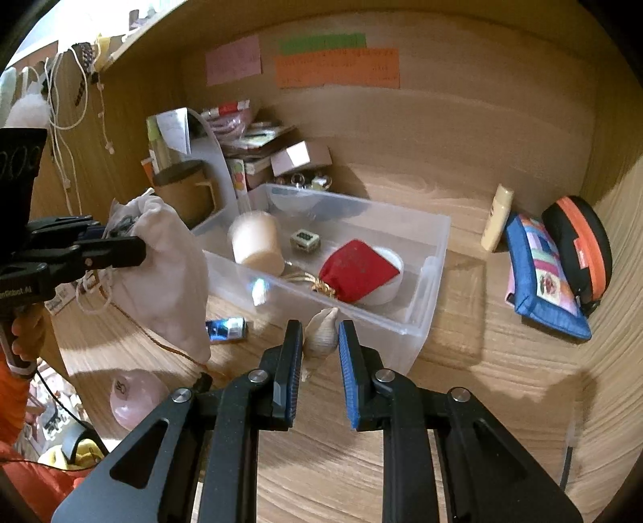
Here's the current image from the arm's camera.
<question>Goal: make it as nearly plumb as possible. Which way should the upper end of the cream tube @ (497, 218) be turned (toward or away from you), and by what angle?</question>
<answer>turn it 2 degrees away from me</answer>
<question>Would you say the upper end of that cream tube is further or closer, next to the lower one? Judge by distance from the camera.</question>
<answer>closer</answer>
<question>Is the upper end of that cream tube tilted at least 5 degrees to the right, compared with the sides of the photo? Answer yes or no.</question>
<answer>yes</answer>
